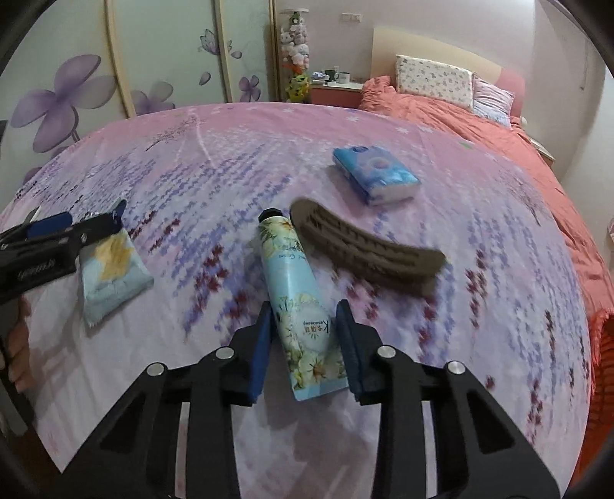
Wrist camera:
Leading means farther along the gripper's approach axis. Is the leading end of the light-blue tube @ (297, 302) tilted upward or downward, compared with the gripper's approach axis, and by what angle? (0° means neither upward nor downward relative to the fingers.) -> upward by 40°
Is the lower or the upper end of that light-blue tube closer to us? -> the lower end
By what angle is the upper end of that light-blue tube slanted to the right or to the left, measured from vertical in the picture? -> to the left by 17°
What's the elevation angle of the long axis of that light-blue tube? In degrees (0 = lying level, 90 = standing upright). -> 4°
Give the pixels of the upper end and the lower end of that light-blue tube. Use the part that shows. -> (270, 209) and (327, 393)
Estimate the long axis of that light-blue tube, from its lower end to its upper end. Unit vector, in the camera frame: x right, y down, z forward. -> x=-0.29, y=-0.78, z=0.55
